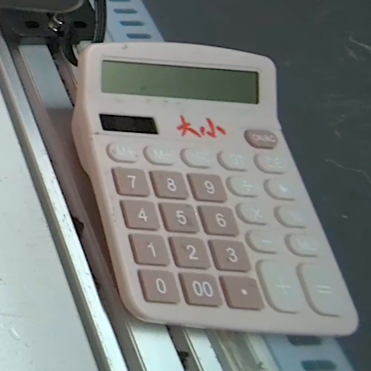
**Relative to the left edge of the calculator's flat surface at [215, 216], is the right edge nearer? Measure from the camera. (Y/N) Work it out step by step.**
Normal (right, down, forward): [0.60, -0.31, -0.74]
Result: N

